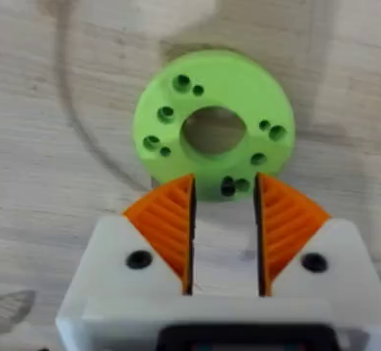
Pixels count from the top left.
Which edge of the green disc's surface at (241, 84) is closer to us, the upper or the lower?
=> the upper edge
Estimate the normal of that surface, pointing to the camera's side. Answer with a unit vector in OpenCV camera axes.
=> [-0.07, 0.51, -0.86]
